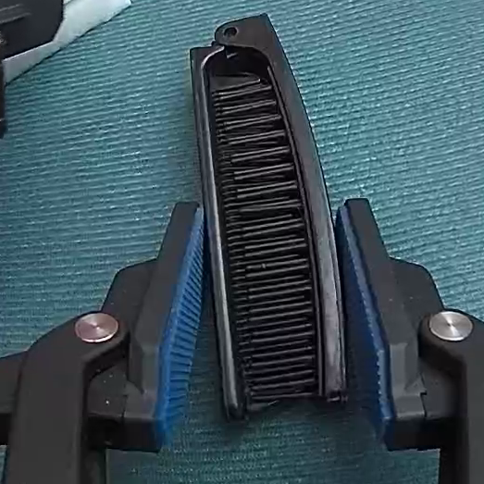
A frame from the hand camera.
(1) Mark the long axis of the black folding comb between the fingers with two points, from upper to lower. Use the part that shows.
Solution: (242, 17) and (289, 412)
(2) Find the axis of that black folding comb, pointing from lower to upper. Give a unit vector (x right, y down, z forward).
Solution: (-0.08, -0.91, 0.41)
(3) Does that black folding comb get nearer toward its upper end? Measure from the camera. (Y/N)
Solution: N
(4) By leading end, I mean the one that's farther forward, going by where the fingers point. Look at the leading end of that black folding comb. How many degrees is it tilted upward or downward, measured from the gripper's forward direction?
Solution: 34 degrees upward
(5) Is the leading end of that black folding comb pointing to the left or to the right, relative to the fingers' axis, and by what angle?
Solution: 7 degrees to the left
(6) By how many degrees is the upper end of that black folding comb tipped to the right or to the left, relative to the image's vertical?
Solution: 7 degrees to the left
